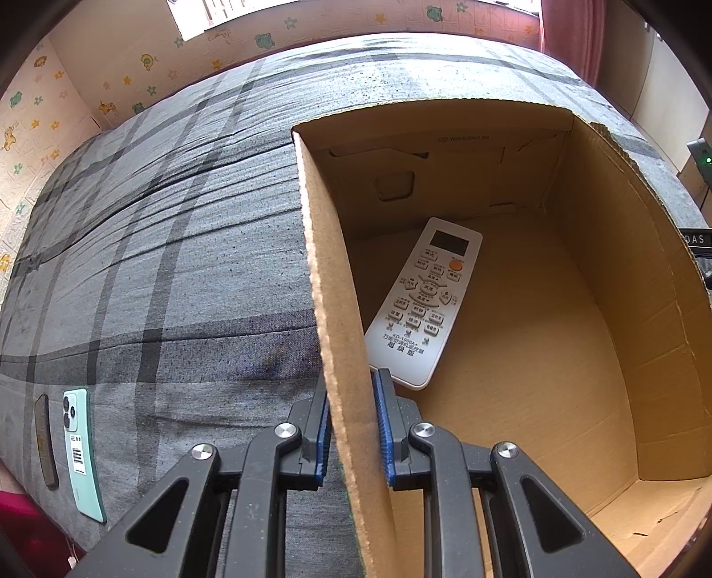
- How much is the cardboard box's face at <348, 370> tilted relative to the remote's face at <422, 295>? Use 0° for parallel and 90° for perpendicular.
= 76 degrees
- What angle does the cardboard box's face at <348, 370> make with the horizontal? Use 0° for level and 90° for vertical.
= 77 degrees
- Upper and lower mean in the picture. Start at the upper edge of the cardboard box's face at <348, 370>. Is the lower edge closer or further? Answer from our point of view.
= closer
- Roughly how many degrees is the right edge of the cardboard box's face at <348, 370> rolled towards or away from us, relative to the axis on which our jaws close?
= 67 degrees away
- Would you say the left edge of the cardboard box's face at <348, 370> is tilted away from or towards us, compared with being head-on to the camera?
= towards
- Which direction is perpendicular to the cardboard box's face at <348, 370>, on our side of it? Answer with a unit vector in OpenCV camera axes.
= (0.93, -0.32, -0.20)
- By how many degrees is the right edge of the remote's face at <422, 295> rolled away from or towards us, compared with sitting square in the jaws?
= 8 degrees towards
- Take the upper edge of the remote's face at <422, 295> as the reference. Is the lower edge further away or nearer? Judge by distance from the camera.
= nearer
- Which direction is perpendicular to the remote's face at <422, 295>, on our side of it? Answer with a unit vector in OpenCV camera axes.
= (-0.11, -0.56, -0.82)
